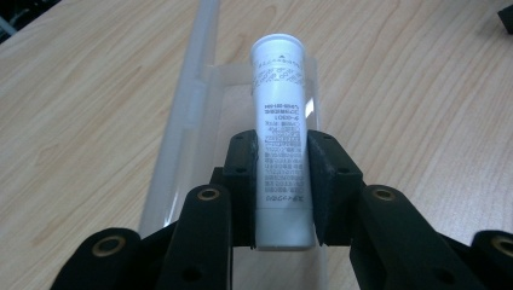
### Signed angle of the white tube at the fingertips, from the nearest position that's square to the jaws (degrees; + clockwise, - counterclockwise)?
-1

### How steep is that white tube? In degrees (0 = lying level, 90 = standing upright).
6 degrees

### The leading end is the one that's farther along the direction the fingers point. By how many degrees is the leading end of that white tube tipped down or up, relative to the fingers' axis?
50 degrees up

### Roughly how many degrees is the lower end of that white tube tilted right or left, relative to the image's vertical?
3 degrees right

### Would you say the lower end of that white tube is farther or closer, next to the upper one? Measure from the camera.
Closer

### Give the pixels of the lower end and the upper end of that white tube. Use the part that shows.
(286, 249) and (276, 34)

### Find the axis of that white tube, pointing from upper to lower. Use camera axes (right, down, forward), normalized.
(0.01, 0.93, -0.37)

